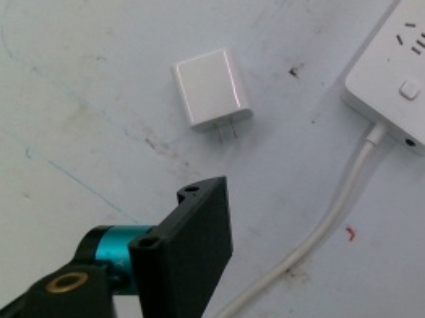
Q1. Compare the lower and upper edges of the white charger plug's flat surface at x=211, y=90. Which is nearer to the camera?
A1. The lower edge.

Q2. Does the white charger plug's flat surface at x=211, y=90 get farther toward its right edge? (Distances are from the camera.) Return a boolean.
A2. False

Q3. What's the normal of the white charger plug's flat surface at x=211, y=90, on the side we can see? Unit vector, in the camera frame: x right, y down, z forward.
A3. (-0.29, -0.17, -0.94)

